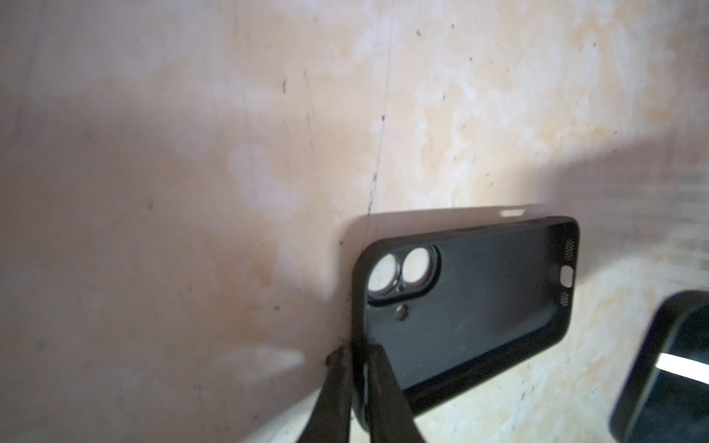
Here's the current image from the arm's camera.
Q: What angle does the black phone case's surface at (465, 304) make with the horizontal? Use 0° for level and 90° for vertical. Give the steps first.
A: Normal (right, down, forward): [0.40, 0.12, -0.91]
Up: [0.42, 0.13, -0.90]
Result: 1°
